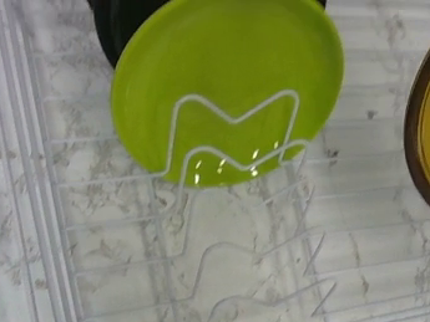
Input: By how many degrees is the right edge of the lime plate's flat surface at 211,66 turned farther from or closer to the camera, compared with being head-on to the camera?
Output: 18° farther
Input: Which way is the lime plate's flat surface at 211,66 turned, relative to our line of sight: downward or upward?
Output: down
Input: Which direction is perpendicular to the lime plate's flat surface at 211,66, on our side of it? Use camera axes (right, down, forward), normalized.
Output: (0.28, 0.61, -0.74)
